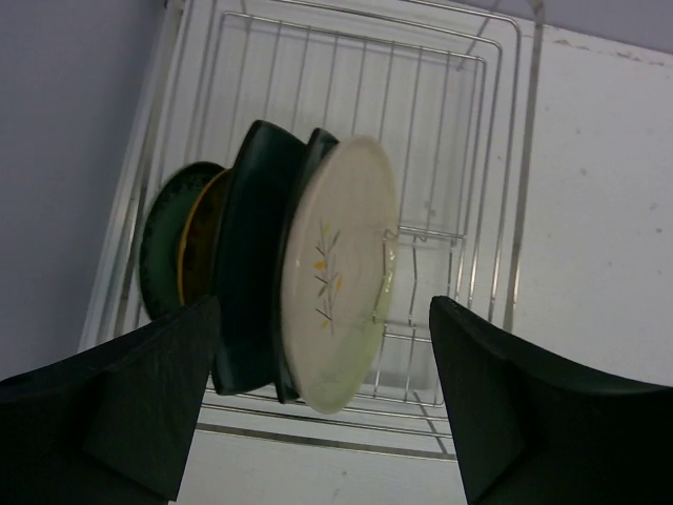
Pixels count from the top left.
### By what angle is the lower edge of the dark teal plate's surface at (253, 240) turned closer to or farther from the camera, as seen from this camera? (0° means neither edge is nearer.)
Farther from the camera by 2 deg.

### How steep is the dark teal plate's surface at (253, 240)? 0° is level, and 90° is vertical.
41 deg.

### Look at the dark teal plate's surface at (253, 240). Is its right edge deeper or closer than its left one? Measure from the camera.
Deeper.

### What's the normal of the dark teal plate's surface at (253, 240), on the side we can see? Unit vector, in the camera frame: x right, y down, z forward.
x=0.69, y=0.05, z=-0.72

